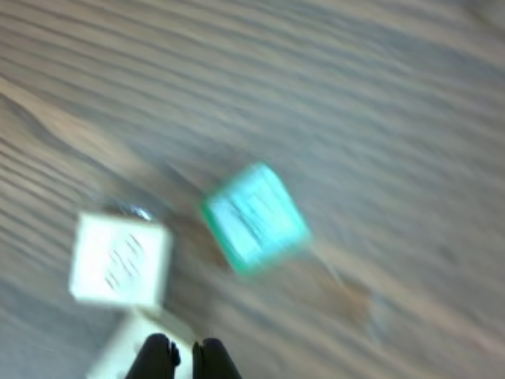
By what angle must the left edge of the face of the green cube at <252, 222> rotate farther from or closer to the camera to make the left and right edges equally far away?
turn it 7 degrees farther from the camera
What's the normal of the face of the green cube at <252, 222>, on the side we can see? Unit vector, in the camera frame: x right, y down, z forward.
x=0.12, y=-0.04, z=-0.99
